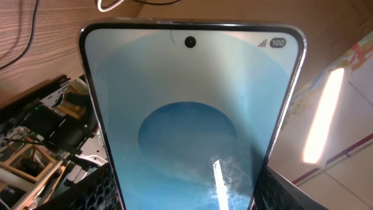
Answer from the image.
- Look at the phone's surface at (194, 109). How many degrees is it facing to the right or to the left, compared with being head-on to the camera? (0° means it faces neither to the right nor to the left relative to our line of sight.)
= 1 deg to the left
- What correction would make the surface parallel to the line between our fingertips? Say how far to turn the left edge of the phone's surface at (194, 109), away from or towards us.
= turn it 3 deg towards us
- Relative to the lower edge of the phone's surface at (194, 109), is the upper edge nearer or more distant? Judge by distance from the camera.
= nearer
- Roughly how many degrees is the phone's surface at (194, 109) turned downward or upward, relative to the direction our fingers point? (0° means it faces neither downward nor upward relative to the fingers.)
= 2 deg downward
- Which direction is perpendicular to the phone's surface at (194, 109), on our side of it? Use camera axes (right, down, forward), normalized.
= x=-0.05, y=0.46, z=-0.89
